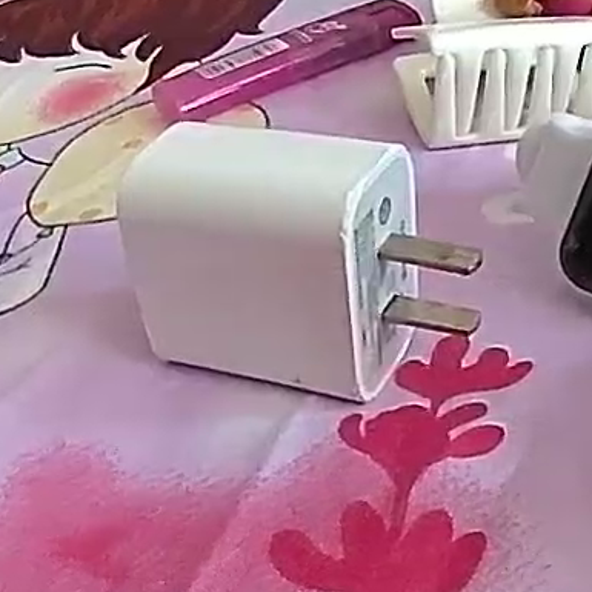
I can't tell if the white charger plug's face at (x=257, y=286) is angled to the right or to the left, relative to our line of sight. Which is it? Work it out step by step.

Normal (right, down, forward): (-0.44, 0.53, -0.72)
Result: To the left

